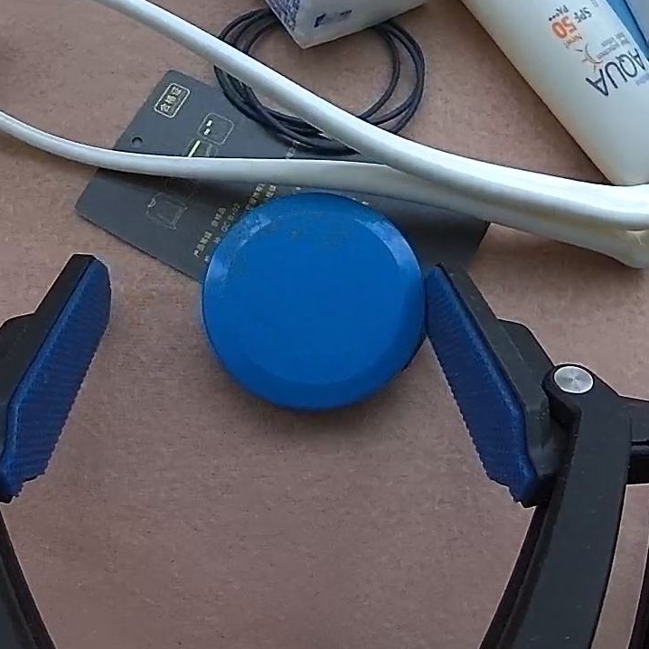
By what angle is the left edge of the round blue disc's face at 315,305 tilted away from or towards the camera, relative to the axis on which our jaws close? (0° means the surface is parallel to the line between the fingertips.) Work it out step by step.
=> Normal (right, down, forward): (0.10, 0.02, -0.99)
Line between the fingertips: (0.99, -0.02, 0.11)
Result: 1° away
